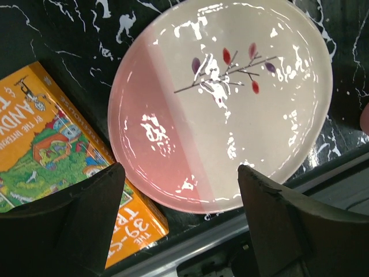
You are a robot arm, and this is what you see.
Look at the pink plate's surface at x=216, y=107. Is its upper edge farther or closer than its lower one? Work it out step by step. Normal (right, down, forward): x=0.21, y=0.45, z=-0.87
Result: closer
